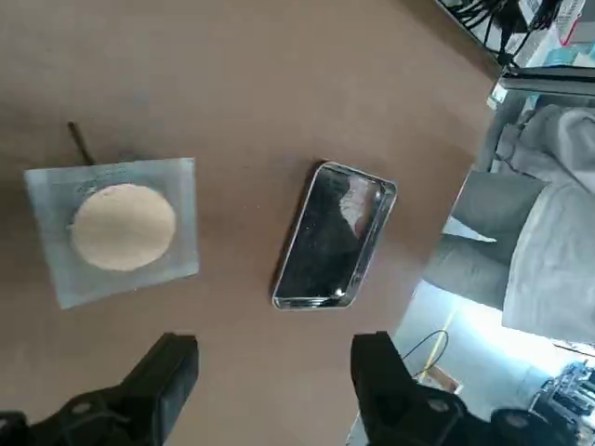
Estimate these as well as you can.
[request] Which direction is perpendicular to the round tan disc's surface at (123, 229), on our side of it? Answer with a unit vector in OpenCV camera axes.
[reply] x=0.54, y=0.36, z=-0.76
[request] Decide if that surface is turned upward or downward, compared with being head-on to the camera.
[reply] down
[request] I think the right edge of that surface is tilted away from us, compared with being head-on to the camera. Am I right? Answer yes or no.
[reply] yes
